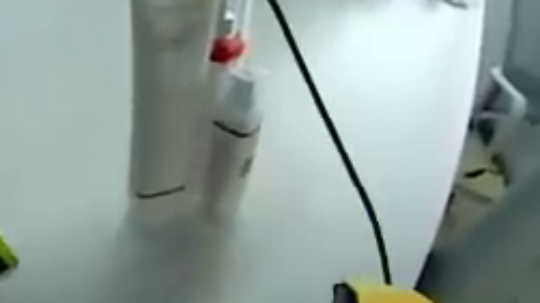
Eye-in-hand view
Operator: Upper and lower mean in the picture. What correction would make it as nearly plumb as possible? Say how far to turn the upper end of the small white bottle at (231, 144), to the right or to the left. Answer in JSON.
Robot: {"turn": "right", "degrees": 2}
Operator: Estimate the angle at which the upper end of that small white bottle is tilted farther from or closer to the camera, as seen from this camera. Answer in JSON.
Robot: {"direction": "closer", "degrees": 33}
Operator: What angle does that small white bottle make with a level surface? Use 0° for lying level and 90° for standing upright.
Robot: 88°
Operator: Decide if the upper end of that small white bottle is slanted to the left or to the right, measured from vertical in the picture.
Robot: right
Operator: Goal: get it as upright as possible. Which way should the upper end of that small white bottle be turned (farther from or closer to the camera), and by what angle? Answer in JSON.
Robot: {"turn": "closer", "degrees": 1}
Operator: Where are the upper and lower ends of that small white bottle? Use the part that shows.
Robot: (244, 69) and (215, 218)
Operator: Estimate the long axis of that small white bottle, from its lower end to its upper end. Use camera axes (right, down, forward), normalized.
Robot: x=0.20, y=-0.83, z=-0.52
